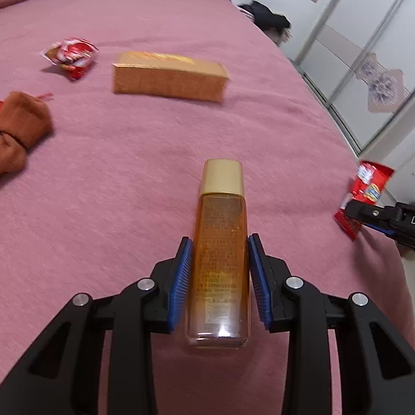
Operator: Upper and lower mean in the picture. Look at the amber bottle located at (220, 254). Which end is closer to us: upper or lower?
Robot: The lower end.
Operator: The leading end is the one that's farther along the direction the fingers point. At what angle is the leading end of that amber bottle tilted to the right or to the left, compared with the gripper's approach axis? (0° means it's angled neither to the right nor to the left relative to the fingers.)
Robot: To the right by 3 degrees.
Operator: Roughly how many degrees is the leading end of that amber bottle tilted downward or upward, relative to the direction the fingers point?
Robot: Upward by 34 degrees.
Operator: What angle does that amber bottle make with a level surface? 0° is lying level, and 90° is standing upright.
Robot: 4 degrees.
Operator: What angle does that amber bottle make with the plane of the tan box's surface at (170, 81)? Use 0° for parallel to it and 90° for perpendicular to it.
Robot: 73 degrees.
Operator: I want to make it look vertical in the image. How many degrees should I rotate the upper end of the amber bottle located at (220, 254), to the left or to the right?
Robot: Turn it to the left by 2 degrees.
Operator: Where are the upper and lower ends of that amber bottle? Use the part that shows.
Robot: (224, 159) and (216, 347)
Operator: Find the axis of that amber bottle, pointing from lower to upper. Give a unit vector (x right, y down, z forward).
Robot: (0.07, -0.81, 0.58)
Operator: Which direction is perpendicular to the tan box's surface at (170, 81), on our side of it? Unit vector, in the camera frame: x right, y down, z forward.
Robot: (0.21, 0.84, -0.50)
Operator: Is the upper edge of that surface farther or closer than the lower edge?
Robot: Closer.
